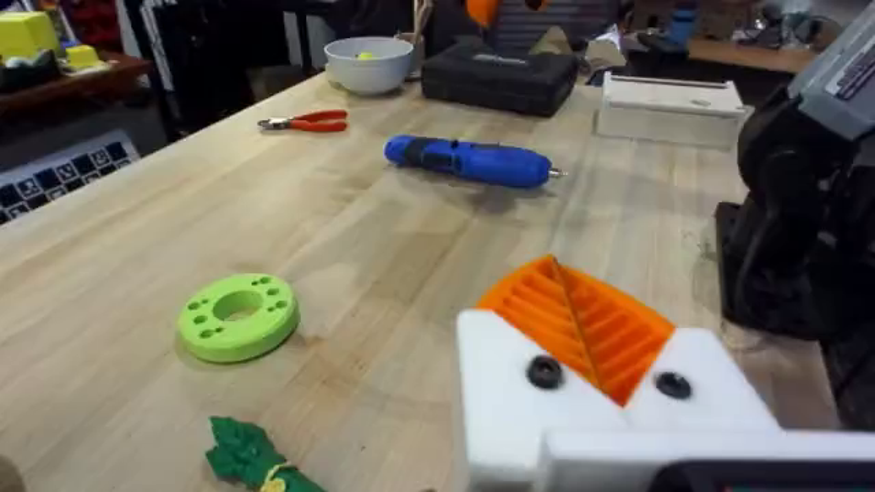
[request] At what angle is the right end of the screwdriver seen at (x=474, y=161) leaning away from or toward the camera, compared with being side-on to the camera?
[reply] Toward by 18 deg.
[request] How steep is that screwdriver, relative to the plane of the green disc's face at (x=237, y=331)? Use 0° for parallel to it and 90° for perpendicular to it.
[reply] 1 deg.
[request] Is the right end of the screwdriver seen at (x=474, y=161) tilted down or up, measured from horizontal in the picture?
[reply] Down.
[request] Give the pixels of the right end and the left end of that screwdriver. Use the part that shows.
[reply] (x=565, y=175) and (x=384, y=147)
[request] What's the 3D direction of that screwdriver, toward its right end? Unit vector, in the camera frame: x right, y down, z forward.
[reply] x=0.92, y=0.20, z=-0.33
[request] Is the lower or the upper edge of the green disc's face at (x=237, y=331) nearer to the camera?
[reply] Lower.
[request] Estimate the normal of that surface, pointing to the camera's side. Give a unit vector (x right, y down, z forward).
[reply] x=0.00, y=-0.81, z=-0.58
